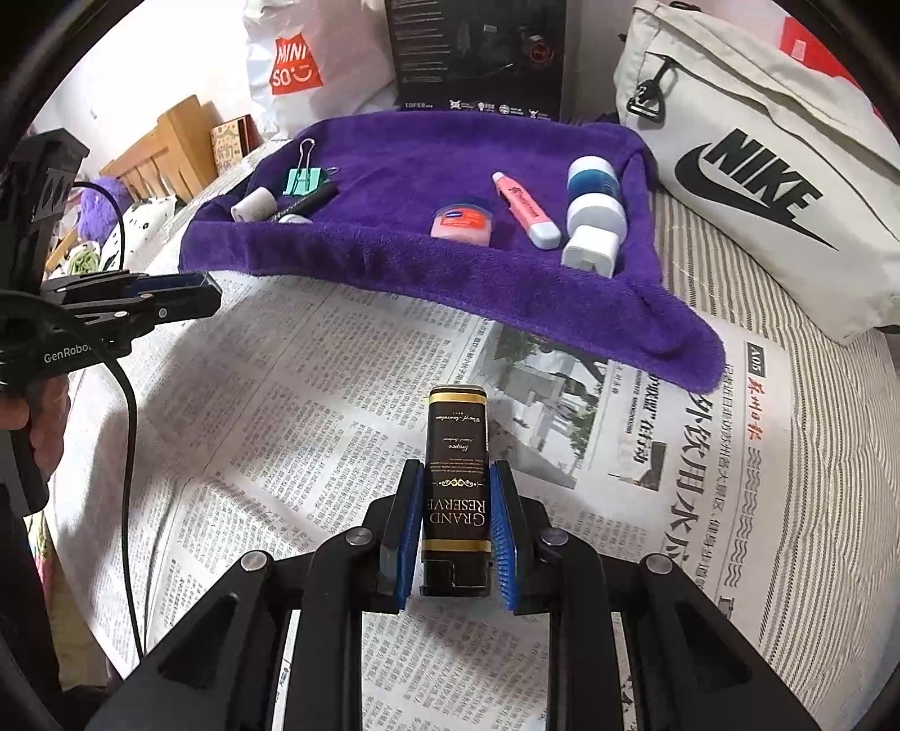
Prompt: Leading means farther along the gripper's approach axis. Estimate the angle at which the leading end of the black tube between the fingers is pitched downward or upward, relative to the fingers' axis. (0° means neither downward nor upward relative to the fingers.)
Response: up by 46°

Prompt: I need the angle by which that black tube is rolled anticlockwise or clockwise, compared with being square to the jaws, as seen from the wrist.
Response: anticlockwise by 1°

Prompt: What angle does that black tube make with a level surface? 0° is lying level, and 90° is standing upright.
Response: 2°

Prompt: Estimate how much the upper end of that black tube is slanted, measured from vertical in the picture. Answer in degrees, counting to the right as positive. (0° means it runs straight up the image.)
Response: -1

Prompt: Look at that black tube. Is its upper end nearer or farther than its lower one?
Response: farther

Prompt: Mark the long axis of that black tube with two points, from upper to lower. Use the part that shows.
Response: x=454, y=385 and x=457, y=597

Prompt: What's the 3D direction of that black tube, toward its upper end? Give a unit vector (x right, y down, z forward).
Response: (0.00, -0.85, 0.53)

